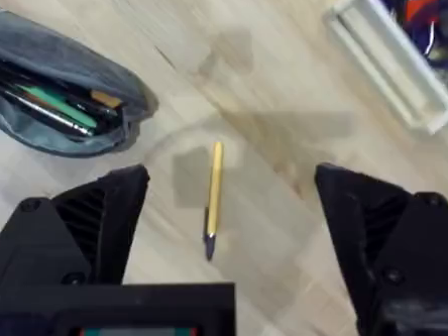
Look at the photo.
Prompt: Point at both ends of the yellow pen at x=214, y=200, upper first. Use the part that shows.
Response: x=220, y=142 and x=207, y=260

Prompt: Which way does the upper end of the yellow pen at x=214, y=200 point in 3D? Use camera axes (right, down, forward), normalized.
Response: (0.10, -0.99, -0.12)

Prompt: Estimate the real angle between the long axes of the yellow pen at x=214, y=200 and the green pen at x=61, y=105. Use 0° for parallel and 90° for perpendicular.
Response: 63 degrees

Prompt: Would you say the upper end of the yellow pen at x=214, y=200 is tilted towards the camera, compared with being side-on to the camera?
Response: yes

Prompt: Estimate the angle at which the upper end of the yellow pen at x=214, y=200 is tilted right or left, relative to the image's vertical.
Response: right by 6 degrees

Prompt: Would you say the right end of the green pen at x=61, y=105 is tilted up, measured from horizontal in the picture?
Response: no

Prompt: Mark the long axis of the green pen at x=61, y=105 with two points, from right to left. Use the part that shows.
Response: x=96, y=126 and x=22, y=82

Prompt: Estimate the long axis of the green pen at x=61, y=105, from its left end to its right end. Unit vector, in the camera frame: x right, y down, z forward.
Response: (0.83, 0.51, 0.24)

